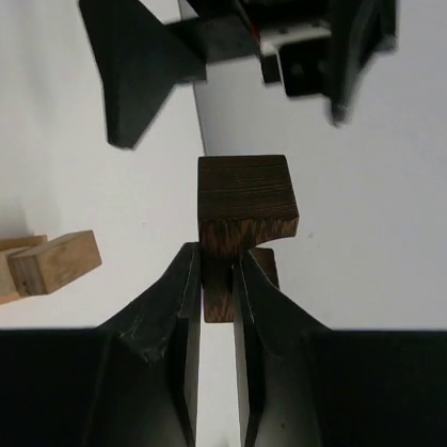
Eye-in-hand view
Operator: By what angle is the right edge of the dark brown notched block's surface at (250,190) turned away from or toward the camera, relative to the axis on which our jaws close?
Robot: 3 deg toward the camera.
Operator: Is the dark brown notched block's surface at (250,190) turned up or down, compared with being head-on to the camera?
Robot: Up.
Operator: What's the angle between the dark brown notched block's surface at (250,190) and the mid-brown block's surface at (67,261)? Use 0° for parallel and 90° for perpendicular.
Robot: 68 deg.
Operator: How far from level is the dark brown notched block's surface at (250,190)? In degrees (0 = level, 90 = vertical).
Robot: 70 deg.
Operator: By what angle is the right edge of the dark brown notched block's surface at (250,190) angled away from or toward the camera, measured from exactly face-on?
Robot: 0 deg.
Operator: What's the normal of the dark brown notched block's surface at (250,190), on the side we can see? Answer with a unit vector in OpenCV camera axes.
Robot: [-0.05, -0.67, -0.74]
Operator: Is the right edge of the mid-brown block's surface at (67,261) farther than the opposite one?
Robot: Yes.
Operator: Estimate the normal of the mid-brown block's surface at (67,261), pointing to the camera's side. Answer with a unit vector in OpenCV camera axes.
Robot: [0.89, -0.13, -0.43]
